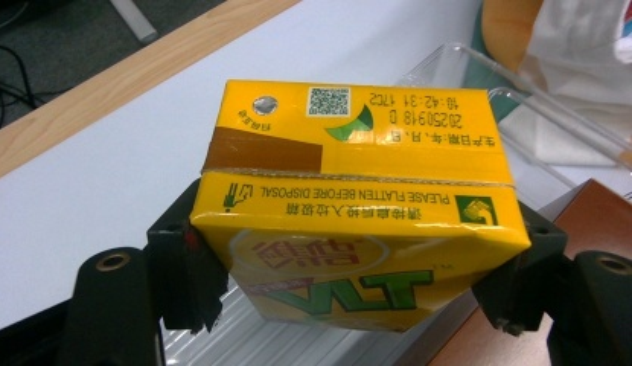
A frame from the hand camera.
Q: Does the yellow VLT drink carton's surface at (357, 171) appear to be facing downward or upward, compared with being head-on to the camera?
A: upward
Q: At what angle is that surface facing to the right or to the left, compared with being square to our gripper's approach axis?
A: to the left by 2°
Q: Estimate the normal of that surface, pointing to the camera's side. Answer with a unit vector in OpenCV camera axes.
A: (-0.01, -0.45, -0.89)
